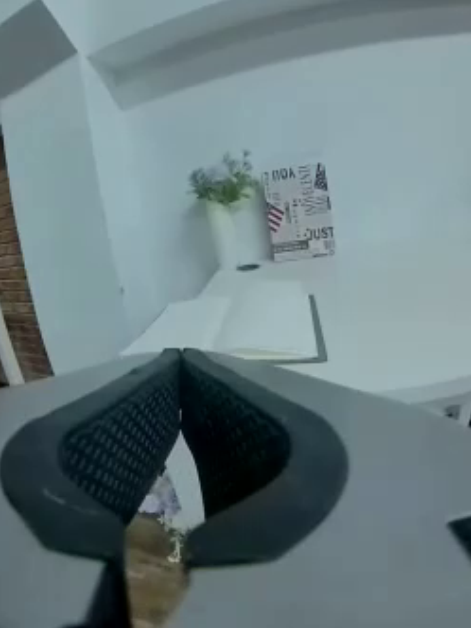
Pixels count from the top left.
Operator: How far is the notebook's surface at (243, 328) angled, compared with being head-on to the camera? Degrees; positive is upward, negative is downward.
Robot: 64
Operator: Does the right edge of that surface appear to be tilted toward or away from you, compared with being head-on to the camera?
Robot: toward
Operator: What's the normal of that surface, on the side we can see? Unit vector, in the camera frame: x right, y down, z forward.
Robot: (-0.16, -0.91, -0.39)
